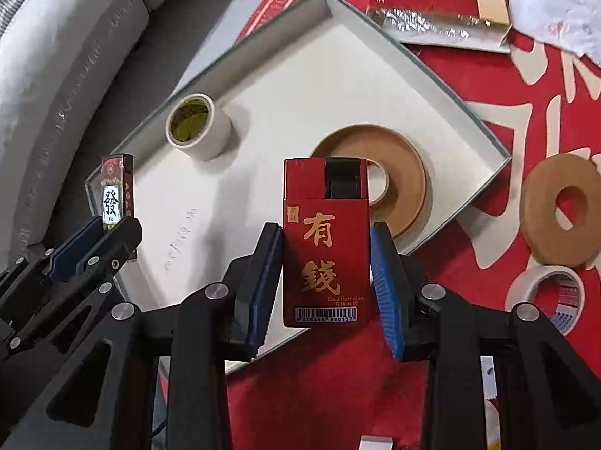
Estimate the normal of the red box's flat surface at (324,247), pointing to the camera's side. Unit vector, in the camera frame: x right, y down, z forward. x=-0.07, y=0.00, z=-1.00
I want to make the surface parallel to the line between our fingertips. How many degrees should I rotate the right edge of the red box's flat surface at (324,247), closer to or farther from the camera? Turn it closer to the camera by 1 deg.
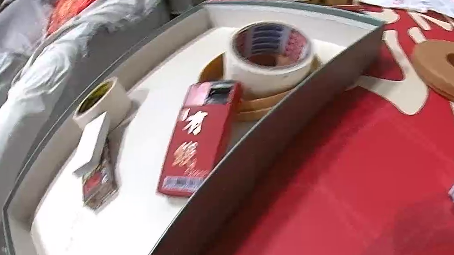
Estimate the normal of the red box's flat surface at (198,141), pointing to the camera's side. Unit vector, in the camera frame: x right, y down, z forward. x=-0.36, y=-0.47, z=-0.81
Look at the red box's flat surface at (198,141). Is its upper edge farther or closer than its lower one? Farther.
